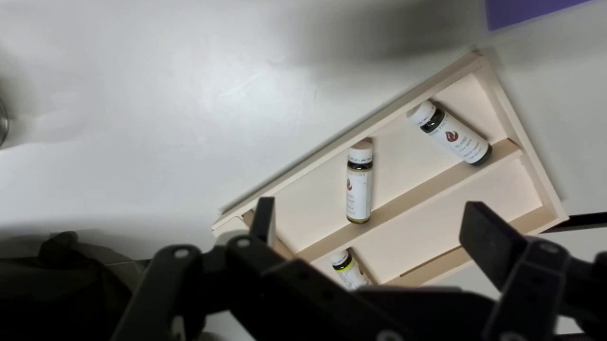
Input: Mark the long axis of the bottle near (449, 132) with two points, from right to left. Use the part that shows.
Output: (487, 159) and (413, 106)
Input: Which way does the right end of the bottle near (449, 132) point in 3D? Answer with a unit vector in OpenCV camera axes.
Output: (0.83, 0.53, 0.17)
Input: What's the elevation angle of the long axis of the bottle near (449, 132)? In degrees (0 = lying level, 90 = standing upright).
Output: 2 degrees.
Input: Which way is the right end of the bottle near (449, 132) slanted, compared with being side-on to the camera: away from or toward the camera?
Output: Away.
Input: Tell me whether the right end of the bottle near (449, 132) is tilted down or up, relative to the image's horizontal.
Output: Down.
